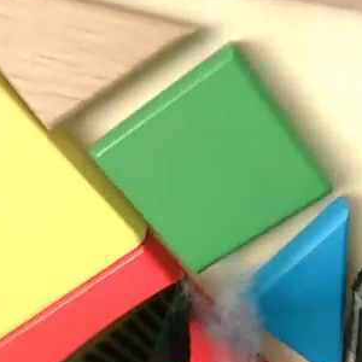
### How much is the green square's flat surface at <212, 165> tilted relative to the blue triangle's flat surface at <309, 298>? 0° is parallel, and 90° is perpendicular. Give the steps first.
Normal (right, down, forward): [-0.08, 0.41, -0.91]
Other normal: [-0.13, 0.40, -0.91]
Result: 3°

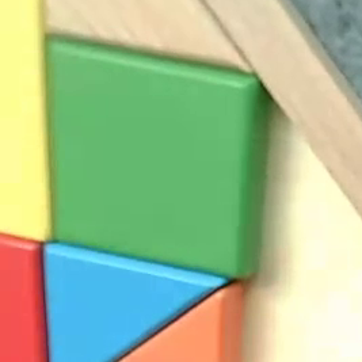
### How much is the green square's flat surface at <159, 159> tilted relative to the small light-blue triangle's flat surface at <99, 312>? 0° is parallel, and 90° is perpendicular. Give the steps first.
Normal (right, down, forward): [-0.46, 0.22, -0.86]
Other normal: [-0.46, 0.20, -0.87]
Result: 1°

